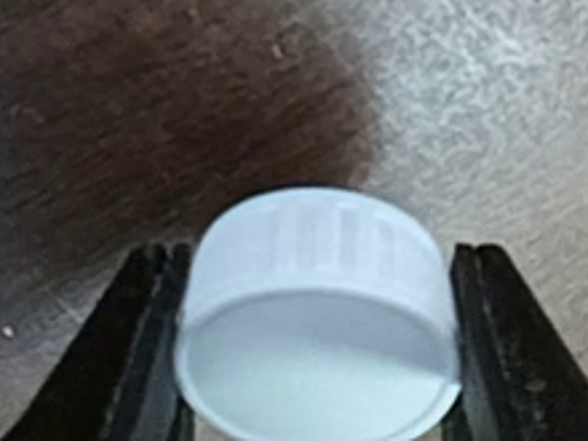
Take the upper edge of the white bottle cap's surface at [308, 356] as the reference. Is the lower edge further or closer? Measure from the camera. Further
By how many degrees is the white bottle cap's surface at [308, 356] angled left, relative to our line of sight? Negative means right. 3
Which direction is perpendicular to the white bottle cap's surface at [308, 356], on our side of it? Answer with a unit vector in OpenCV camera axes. (-0.06, 0.60, -0.80)
